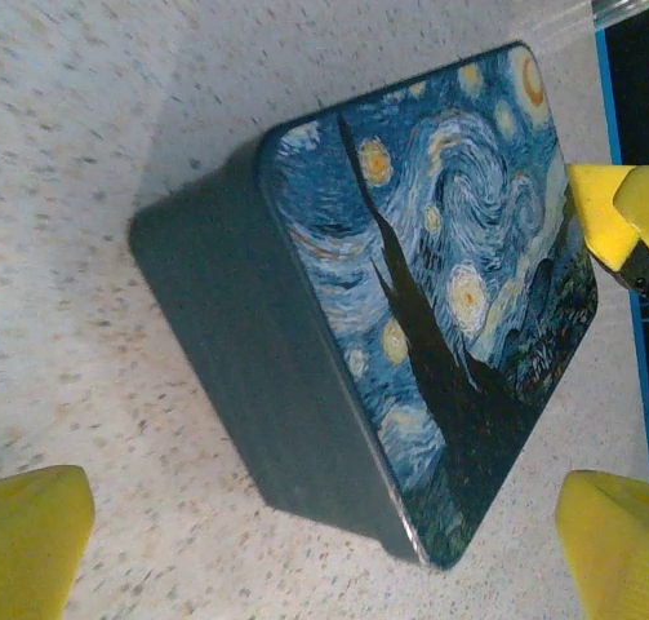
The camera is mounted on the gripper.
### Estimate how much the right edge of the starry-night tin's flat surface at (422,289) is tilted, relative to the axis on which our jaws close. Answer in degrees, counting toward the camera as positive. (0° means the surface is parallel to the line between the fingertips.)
-44

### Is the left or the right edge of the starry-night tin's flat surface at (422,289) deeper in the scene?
Right

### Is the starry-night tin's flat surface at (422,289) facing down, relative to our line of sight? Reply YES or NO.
NO

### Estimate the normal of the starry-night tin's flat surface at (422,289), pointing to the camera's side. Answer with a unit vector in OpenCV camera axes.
x=0.69, y=-0.08, z=-0.72

